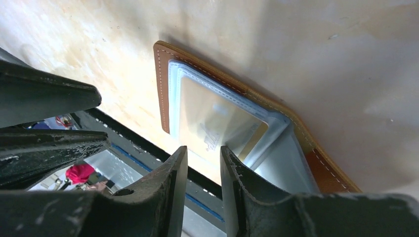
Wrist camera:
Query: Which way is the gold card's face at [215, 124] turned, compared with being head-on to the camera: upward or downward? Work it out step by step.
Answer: Normal (right, down, forward): (-0.53, 0.67, -0.53)
Result: Downward.
